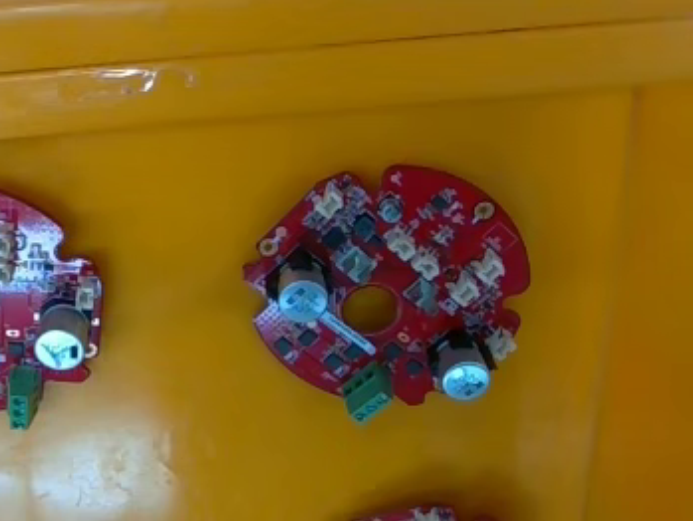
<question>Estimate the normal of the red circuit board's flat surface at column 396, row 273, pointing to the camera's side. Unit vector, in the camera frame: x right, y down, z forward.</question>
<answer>(0.10, 0.50, -0.86)</answer>
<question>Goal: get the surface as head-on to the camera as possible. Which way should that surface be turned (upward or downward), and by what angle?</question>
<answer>turn it 31° upward</answer>
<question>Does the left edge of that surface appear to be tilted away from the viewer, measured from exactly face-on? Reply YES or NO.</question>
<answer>NO</answer>
